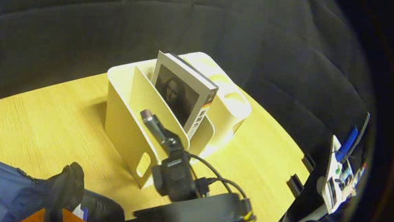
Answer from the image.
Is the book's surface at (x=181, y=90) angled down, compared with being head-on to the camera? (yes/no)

Yes

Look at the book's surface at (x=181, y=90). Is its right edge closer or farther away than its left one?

Closer

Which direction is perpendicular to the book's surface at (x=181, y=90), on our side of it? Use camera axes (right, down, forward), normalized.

(-0.65, 0.23, -0.72)

